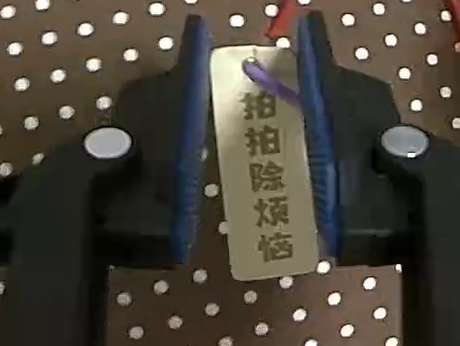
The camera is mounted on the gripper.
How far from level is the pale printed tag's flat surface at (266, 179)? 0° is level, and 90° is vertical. 5°.
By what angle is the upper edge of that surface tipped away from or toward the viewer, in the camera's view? 4° toward.
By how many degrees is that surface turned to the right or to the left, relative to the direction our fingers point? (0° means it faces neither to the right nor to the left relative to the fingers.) 6° right.
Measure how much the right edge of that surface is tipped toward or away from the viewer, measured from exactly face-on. 7° away.
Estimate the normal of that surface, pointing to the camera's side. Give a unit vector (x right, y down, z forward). x=0.06, y=0.06, z=-1.00
